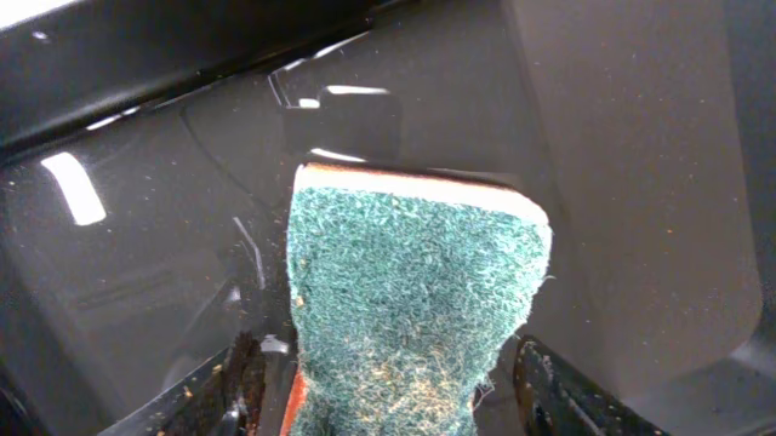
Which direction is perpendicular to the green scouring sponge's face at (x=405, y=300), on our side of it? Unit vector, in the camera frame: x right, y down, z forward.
x=0.01, y=0.19, z=-0.98
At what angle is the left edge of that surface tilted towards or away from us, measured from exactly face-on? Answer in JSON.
{"direction": "towards", "degrees": 3}
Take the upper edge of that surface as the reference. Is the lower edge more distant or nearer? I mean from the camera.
more distant
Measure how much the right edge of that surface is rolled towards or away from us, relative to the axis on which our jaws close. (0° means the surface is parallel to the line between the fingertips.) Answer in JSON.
{"direction": "away", "degrees": 1}
